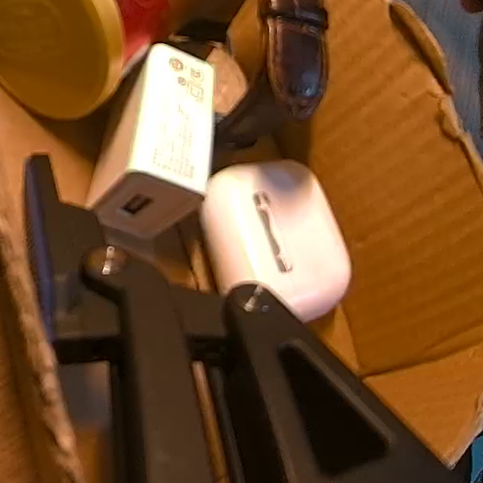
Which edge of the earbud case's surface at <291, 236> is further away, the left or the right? Right
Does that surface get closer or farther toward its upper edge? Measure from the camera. Farther
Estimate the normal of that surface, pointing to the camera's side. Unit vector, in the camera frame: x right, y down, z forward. [0.53, -0.38, -0.76]
